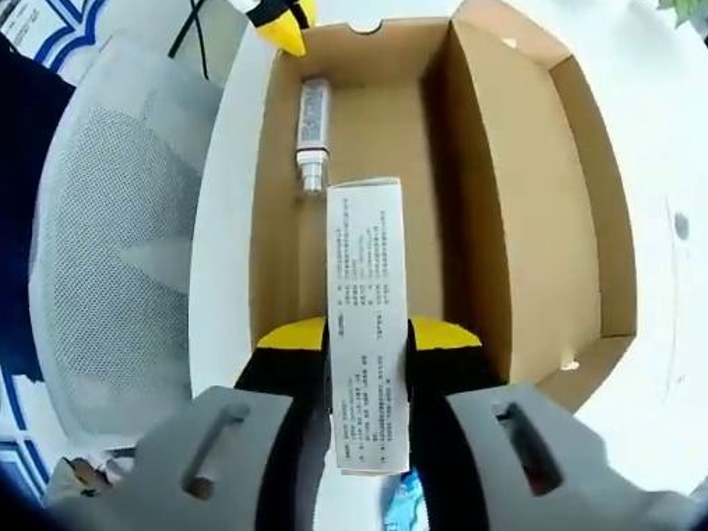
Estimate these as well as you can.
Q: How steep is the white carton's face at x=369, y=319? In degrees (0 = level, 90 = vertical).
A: 1°.
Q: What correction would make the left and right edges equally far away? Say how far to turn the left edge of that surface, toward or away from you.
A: Turn it 6° toward me.
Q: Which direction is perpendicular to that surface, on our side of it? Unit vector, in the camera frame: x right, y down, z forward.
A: x=-0.15, y=-0.09, z=-0.98
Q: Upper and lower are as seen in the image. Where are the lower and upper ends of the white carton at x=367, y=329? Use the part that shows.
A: x=371, y=474 and x=364, y=180
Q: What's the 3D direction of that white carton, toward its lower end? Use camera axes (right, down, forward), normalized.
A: x=0.01, y=1.00, z=-0.09
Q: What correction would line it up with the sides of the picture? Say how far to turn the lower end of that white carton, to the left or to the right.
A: Turn it 1° to the left.
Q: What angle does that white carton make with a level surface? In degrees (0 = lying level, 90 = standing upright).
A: 1°.
